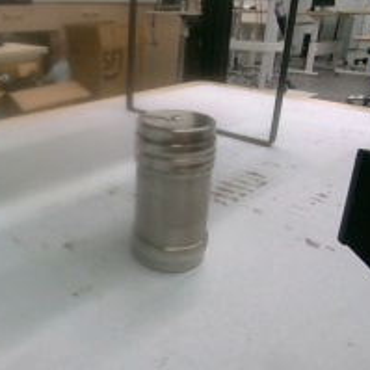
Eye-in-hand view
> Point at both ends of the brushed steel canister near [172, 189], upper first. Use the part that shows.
[179, 110] and [165, 270]
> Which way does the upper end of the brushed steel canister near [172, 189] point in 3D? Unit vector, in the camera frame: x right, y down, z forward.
x=0.09, y=-0.90, z=-0.42
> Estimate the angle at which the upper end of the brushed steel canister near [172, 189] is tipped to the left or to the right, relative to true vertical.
Right by 1 degree.
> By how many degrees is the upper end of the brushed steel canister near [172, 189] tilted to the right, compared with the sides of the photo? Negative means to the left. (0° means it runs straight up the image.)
5
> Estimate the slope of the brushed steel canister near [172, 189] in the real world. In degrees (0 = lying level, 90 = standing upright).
89 degrees.
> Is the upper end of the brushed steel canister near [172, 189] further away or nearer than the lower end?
Nearer.
